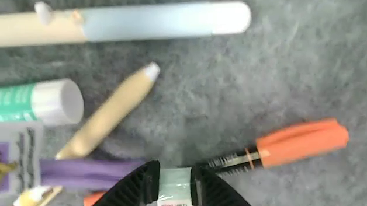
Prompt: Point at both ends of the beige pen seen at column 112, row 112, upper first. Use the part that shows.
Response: column 158, row 65 and column 62, row 164

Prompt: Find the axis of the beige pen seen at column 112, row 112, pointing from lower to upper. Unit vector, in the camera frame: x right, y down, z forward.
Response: x=0.71, y=-0.66, z=-0.25

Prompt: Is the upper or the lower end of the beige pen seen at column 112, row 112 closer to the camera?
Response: upper

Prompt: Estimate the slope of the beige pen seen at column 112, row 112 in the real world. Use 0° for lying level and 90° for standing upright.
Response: 1 degree

